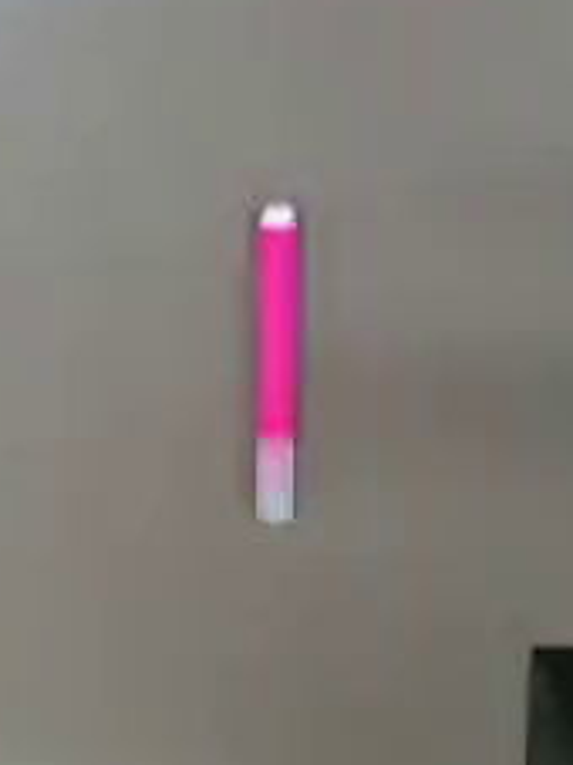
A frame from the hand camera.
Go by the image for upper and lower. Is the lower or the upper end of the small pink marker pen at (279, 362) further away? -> Lower.
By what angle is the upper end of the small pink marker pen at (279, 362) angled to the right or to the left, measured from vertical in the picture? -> 1° right.
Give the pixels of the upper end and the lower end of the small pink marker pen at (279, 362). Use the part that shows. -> (282, 203) and (275, 524)
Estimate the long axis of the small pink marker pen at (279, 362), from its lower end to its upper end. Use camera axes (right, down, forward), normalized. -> (0.02, -0.98, -0.20)
